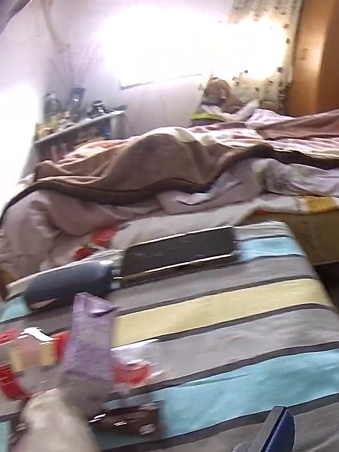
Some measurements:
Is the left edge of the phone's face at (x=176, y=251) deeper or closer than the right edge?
Deeper
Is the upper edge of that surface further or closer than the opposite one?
Further
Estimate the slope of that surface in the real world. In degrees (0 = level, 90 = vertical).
4°
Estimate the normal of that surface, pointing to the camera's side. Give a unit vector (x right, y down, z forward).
x=-0.21, y=-0.87, z=-0.45
